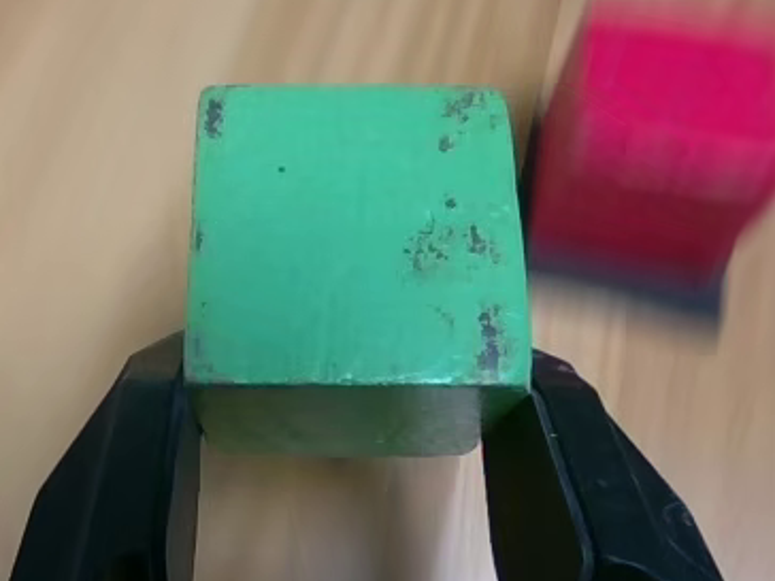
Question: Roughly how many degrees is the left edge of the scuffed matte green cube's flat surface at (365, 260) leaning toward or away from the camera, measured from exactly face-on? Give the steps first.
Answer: Normal (right, down, forward): (0.11, -0.37, -0.92)
Result: 5° toward.

